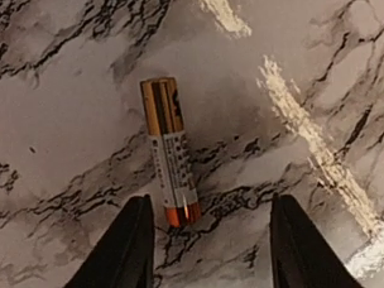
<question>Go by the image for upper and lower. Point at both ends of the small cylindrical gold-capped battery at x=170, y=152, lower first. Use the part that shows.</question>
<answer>x=186, y=225 and x=156, y=78</answer>
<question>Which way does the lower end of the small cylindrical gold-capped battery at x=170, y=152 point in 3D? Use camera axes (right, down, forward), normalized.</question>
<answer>x=0.18, y=0.95, z=0.25</answer>
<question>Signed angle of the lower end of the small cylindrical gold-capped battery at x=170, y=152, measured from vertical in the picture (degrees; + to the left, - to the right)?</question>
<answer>-11</answer>
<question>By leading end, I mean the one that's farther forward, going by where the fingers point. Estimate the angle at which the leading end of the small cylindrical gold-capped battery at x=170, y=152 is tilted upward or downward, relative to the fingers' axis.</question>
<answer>61° up.</answer>
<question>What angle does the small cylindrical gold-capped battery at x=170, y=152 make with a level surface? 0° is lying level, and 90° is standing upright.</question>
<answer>5°.</answer>
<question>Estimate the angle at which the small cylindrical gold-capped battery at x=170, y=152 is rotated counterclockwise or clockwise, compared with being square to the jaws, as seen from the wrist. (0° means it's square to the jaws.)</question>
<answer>10° CCW.</answer>
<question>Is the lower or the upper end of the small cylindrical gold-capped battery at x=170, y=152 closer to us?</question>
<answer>Upper.</answer>
